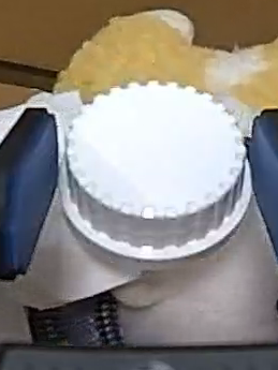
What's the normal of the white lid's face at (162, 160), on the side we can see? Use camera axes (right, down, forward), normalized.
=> x=0.00, y=-0.58, z=-0.81
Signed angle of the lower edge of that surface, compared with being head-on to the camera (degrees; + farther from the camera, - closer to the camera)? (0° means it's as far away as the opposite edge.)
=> -38
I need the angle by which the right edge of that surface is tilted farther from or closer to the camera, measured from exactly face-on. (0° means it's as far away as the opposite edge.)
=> Farther from the camera by 2°.
